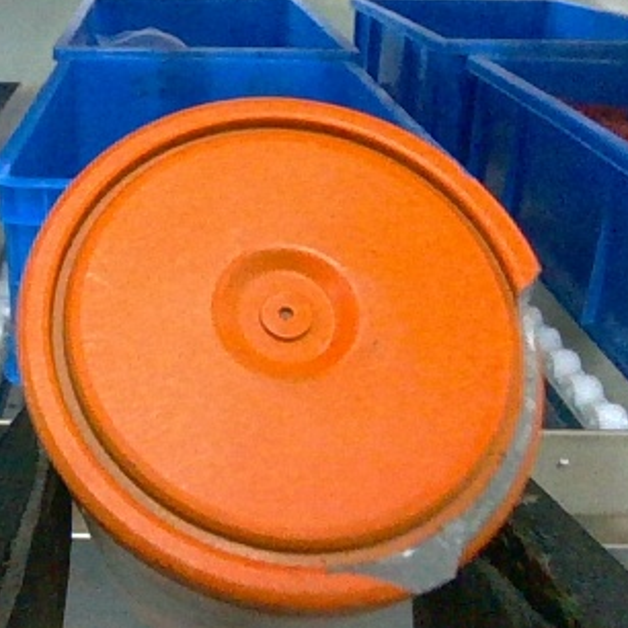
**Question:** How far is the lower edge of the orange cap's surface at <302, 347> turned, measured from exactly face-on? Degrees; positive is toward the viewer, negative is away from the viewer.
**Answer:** 7

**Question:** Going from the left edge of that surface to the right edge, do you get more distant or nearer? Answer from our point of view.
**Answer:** More distant

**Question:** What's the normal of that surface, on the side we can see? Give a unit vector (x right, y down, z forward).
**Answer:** (0.20, -0.16, -0.97)

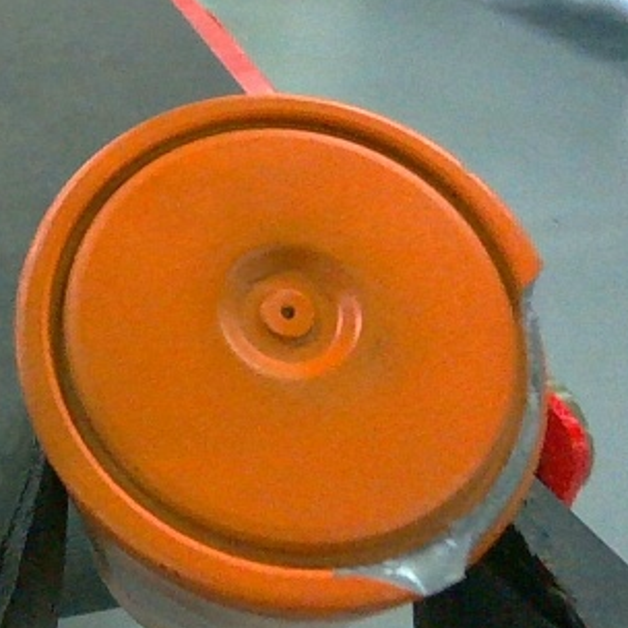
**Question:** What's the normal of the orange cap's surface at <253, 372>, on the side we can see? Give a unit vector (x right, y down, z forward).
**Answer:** (0.16, -0.04, -0.99)

